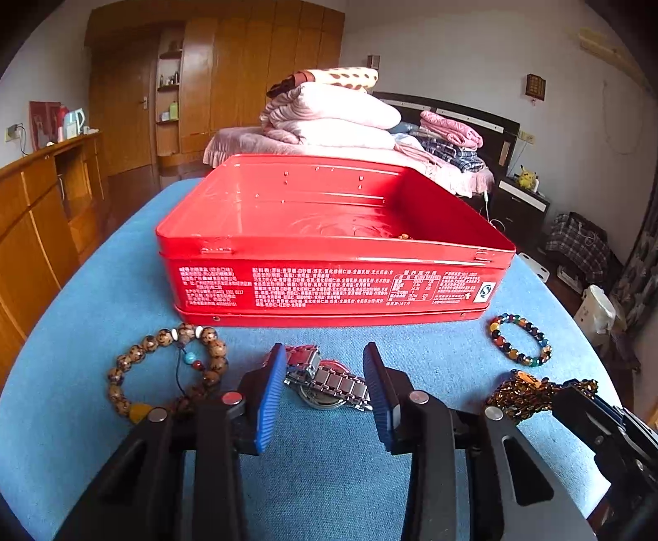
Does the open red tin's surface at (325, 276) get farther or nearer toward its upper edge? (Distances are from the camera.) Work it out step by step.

Normal (right, down, forward): [0.12, 0.59, -0.80]
Result: nearer

